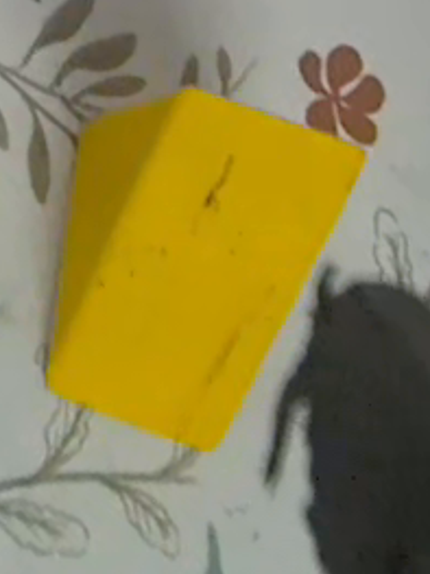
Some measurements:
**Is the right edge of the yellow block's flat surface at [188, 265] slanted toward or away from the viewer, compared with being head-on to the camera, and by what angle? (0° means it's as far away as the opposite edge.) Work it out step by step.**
Normal (right, down, forward): x=0.16, y=0.65, z=-0.74
Result: 11 degrees away

